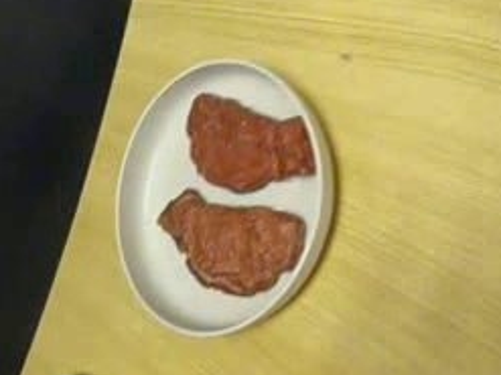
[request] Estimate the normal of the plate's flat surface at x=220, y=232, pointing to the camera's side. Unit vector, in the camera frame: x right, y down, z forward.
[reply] x=-0.65, y=-0.11, z=-0.75
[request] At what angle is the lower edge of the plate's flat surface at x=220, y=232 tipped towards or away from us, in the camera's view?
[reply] 5° towards
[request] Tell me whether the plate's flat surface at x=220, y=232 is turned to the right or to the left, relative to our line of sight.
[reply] Left
